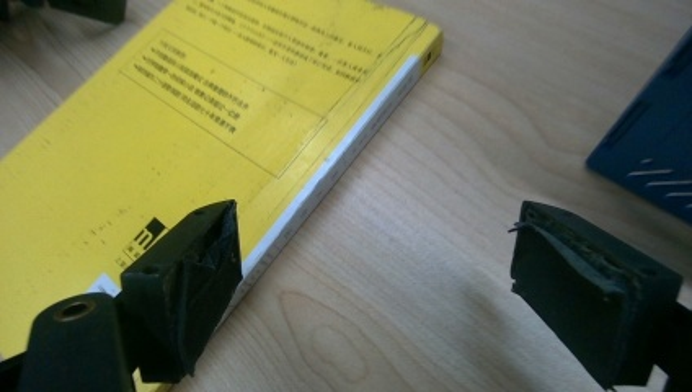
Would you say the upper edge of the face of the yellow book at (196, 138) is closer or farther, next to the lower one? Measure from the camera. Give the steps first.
Normal (right, down, forward): (-0.16, -0.38, -0.91)
Result: Farther

